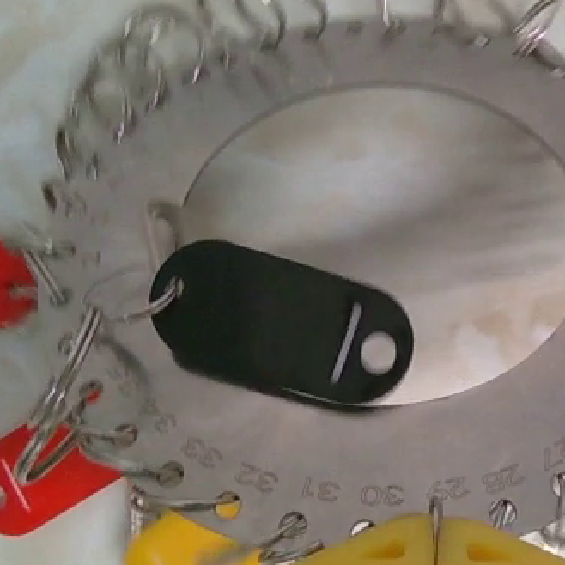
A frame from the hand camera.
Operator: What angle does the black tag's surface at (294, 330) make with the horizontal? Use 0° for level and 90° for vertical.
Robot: 19 degrees
